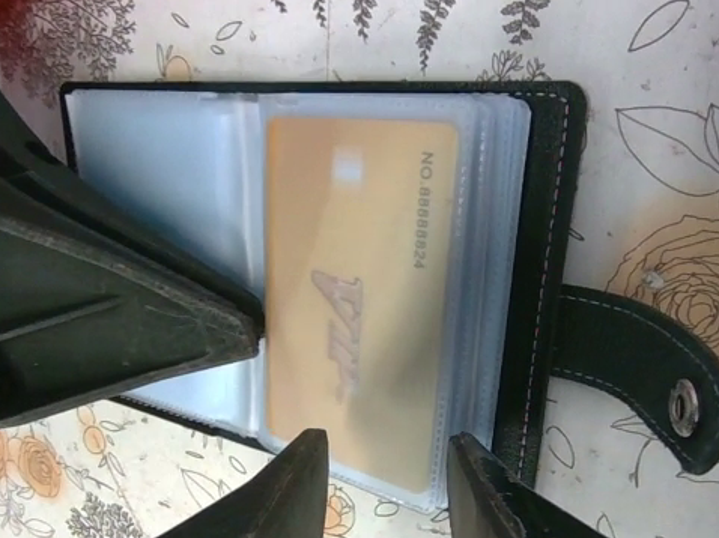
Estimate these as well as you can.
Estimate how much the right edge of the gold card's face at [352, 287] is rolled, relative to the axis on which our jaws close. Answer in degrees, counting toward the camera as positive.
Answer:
34
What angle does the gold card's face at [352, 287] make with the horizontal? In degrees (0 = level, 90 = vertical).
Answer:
6 degrees
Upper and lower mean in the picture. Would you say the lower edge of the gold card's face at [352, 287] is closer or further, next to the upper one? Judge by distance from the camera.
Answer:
Further
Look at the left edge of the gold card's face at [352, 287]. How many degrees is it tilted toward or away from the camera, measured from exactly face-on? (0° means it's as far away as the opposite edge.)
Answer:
38 degrees away
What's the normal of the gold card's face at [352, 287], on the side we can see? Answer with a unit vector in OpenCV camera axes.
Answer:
x=-0.60, y=0.11, z=-0.79
